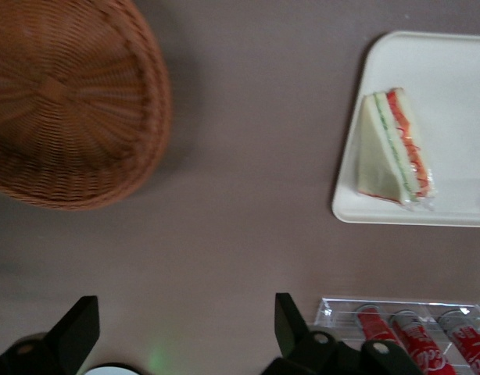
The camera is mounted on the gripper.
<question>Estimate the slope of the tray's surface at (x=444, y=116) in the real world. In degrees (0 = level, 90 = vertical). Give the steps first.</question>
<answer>Normal (right, down, forward): [0.04, 0.45, -0.89]
Up: [0.04, 0.45, -0.89]
Result: 0 degrees</answer>
